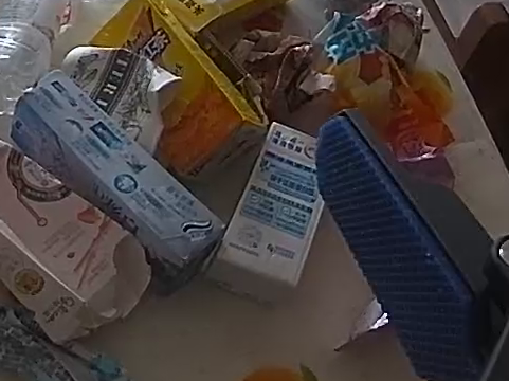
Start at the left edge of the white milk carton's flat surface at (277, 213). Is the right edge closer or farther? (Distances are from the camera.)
farther
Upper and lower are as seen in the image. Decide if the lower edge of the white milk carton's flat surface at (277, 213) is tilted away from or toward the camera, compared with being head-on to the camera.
toward
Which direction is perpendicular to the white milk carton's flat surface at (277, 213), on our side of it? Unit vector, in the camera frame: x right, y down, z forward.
(0.26, -0.51, -0.82)
